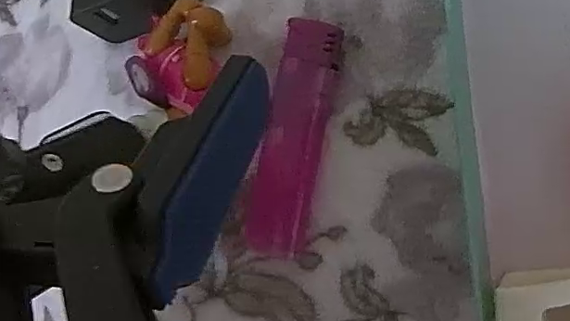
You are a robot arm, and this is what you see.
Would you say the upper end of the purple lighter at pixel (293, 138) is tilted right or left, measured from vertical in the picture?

Right.

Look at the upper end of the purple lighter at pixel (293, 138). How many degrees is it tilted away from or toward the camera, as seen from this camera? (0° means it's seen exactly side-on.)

Toward the camera by 3°.

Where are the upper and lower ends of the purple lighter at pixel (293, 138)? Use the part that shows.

(322, 21) and (268, 255)

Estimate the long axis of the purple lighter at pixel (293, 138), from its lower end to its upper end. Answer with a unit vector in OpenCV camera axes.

x=0.24, y=-0.97, z=-0.09

